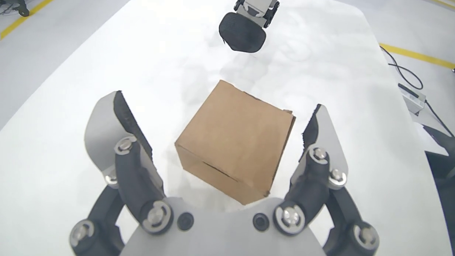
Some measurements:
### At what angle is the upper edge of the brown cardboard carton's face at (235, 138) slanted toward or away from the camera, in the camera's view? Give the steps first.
Normal (right, down, forward): x=0.06, y=-0.39, z=-0.92
Result: 20 degrees away

